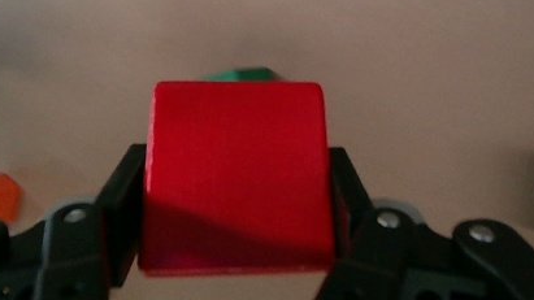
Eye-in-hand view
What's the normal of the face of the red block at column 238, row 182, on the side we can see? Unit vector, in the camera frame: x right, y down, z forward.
(0.04, -0.16, -0.99)
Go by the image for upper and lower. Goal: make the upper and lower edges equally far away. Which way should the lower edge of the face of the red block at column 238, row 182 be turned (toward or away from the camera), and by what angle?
Turn it 6° away from the camera
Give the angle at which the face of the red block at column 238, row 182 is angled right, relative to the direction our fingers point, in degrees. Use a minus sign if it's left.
4
